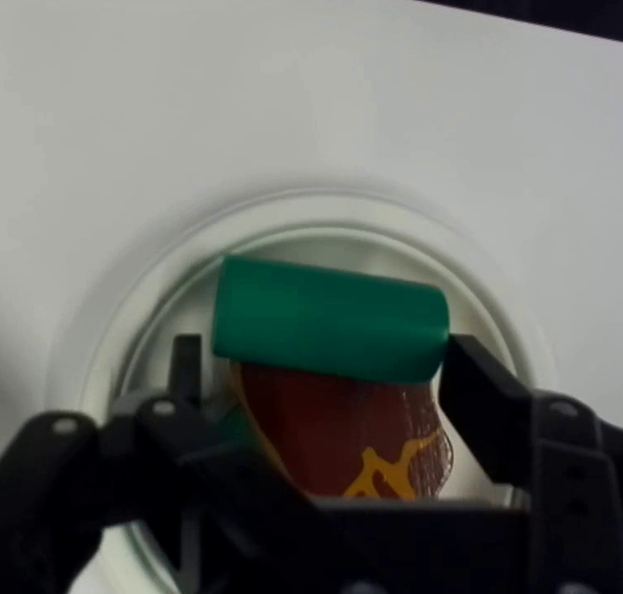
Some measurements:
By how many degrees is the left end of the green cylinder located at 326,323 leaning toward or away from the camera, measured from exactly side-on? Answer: toward the camera by 9°
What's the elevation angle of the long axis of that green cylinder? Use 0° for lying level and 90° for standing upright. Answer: 10°
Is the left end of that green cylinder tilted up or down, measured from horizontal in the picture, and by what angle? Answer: up by 9°
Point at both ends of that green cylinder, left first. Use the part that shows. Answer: 214,305 and 447,342
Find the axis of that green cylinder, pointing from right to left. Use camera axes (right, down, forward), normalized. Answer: [-0.98, -0.16, -0.11]
